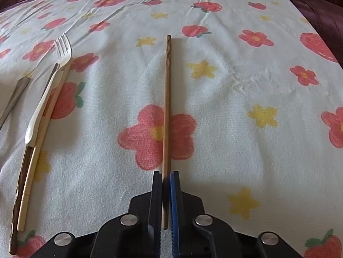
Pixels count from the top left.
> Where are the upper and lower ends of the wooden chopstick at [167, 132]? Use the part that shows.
[168, 35] and [165, 229]
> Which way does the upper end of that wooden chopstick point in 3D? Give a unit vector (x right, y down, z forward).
(0.00, -0.78, 0.62)
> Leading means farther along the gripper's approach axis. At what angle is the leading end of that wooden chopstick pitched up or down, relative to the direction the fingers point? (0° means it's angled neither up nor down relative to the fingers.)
up by 36°
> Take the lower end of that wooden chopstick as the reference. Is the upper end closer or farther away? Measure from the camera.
farther away
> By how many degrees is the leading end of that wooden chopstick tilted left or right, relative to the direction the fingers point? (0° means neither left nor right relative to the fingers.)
right by 1°
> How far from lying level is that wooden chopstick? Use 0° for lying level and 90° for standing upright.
2°
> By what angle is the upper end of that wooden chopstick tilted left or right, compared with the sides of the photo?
right by 1°
